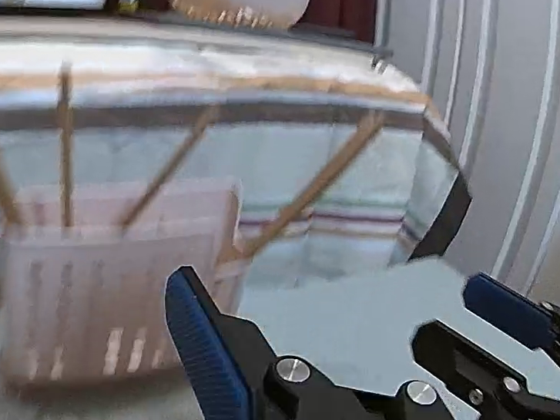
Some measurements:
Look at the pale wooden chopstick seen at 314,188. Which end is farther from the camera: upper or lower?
lower

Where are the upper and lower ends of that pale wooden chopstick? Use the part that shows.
381,115 and 242,258

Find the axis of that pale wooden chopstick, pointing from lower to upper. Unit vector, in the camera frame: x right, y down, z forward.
(0.71, -0.66, -0.26)

